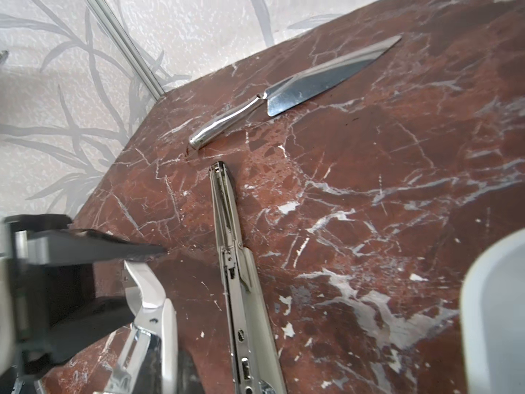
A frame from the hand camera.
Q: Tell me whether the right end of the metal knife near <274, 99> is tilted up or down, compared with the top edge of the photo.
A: up
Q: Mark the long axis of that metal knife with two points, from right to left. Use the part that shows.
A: <401, 41> and <187, 138>
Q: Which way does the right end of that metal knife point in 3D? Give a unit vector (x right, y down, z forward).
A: [0.96, -0.24, -0.16]
